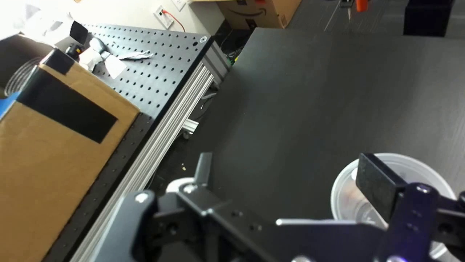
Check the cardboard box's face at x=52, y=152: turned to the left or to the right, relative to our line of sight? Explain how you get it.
Normal (right, down, forward): [0.79, 0.32, -0.52]
Result: right
